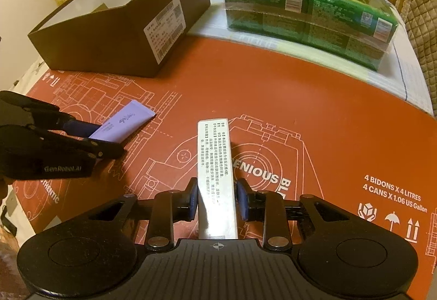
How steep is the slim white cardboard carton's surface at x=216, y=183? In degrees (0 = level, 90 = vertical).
2°
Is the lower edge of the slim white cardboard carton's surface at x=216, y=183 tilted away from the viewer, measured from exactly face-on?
Nope
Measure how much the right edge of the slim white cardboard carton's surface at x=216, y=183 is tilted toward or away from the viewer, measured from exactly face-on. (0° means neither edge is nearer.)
5° toward
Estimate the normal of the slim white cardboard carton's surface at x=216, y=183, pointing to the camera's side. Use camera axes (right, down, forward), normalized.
(-0.07, -0.48, -0.87)
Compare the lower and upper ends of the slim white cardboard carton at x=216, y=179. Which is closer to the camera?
Lower
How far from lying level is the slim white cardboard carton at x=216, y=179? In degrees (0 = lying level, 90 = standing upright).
2°
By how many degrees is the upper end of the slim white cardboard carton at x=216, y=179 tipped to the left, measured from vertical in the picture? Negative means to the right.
3
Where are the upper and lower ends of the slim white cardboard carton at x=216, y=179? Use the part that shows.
x=213, y=118 and x=219, y=239
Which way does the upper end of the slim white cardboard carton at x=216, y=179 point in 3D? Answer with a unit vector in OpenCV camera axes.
(-0.05, -0.87, 0.49)
